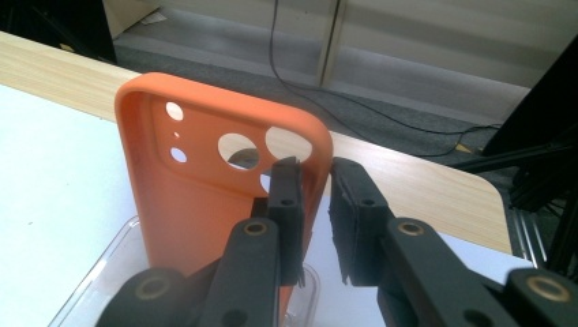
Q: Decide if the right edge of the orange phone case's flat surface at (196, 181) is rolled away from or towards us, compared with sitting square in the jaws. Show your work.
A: Normal (right, down, forward): [-0.17, 0.54, -0.83]
Line between the fingertips: [1.00, 0.01, 0.01]
Result: Towards.
